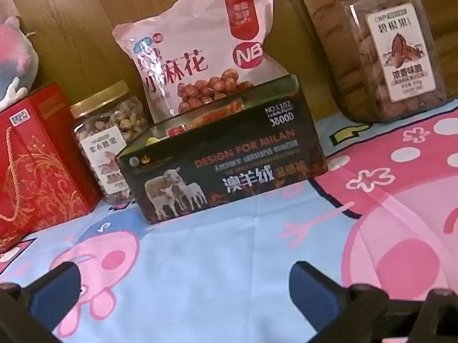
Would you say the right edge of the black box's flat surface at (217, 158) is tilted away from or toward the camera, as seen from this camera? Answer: Toward the camera
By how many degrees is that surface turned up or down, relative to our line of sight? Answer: Down by 21 degrees
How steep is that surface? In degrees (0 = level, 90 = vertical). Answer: 86 degrees
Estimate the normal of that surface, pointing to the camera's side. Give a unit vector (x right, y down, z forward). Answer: (-0.12, 0.38, -0.92)
